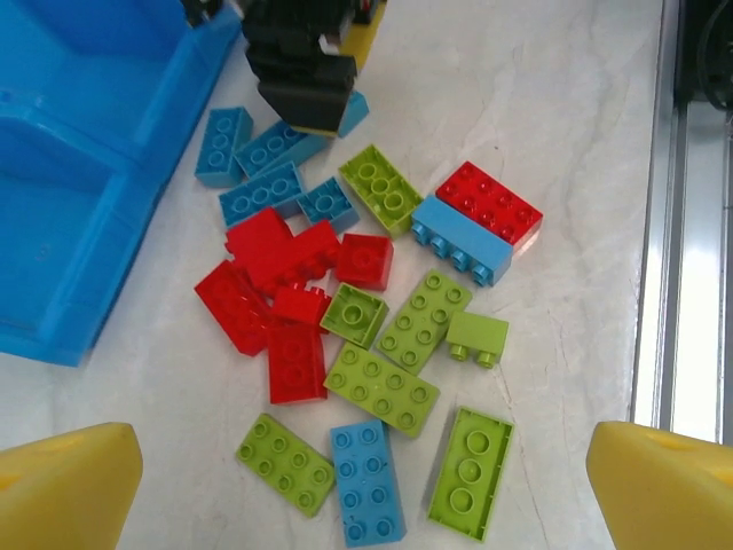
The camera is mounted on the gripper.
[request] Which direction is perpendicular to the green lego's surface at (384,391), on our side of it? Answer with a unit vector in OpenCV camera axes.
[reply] x=-0.22, y=-0.33, z=-0.92
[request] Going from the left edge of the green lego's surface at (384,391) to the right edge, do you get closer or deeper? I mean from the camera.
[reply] Closer.
